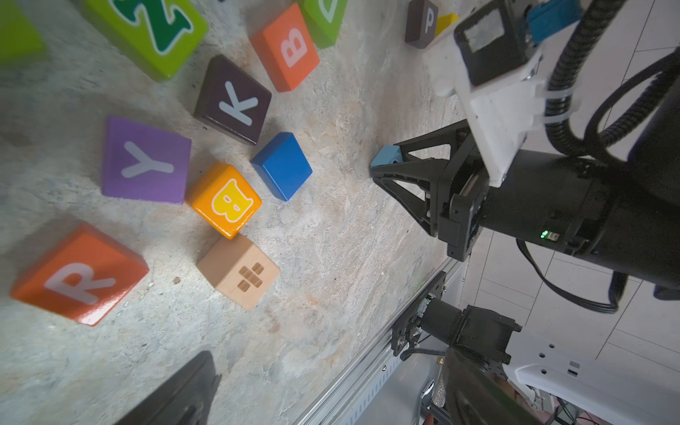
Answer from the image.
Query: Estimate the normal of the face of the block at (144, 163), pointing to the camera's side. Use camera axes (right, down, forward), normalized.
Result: x=0.72, y=0.25, z=-0.65
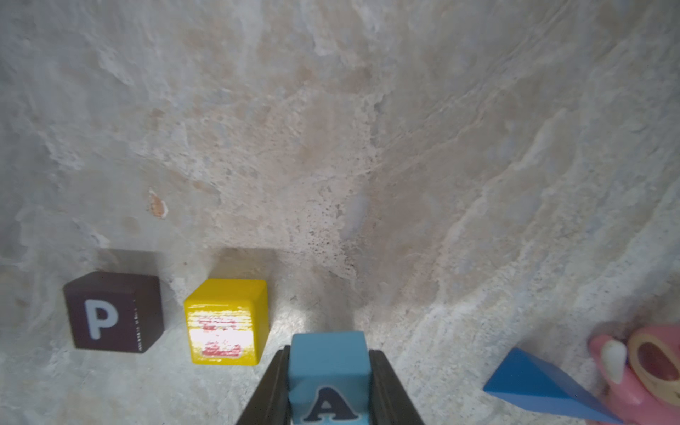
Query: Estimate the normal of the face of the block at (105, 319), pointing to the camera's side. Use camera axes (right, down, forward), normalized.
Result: x=0.03, y=0.18, z=-0.98
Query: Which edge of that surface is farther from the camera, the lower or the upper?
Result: the lower edge
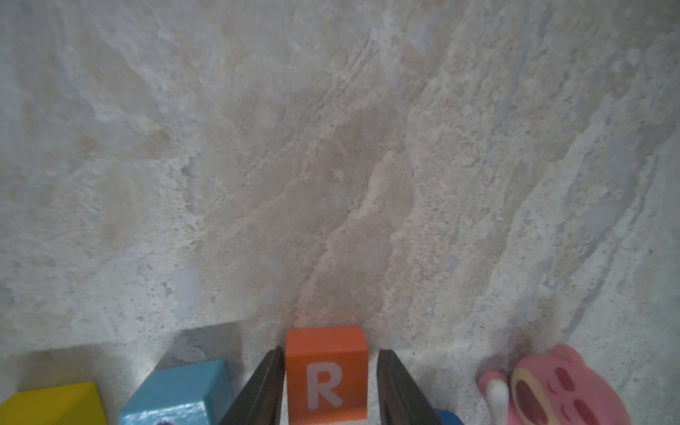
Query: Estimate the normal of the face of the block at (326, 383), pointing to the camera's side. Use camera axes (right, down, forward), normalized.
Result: x=0.14, y=0.10, z=-0.99
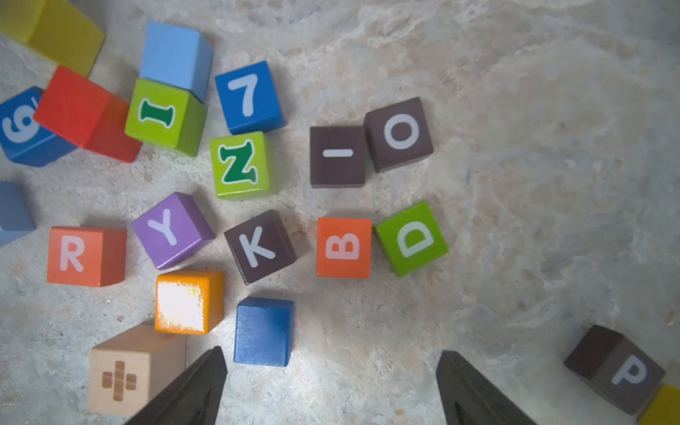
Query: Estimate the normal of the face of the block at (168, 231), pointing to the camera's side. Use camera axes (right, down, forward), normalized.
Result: x=0.02, y=-0.04, z=-1.00
